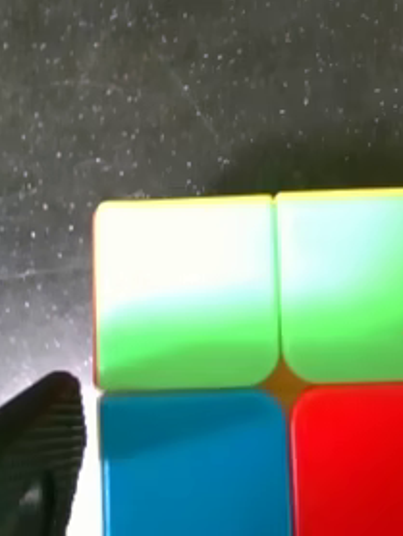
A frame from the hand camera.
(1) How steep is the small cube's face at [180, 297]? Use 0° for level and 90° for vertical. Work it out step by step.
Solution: Normal (right, down, forward): [-0.15, -0.03, -0.99]
Up: [-0.15, -0.02, -0.99]
Result: 1°
